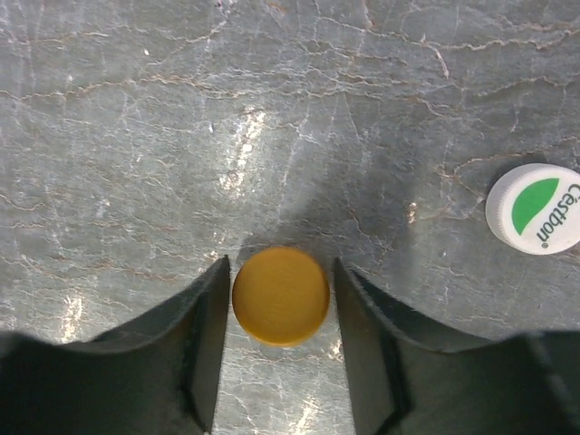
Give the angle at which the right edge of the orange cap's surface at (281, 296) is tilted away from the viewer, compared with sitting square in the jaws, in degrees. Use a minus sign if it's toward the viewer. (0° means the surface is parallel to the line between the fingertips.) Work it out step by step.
Normal (right, down, forward): (-0.04, -0.10, -0.99)
Line between the fingertips: (1.00, -0.01, 0.01)
Result: -3

